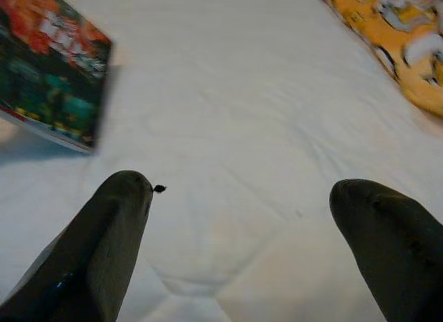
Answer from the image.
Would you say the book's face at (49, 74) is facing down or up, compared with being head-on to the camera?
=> Up.
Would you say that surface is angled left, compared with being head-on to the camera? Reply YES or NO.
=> NO
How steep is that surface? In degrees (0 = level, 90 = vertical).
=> 57 deg.
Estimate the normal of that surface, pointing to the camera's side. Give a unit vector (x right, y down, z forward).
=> (0.82, -0.27, -0.50)
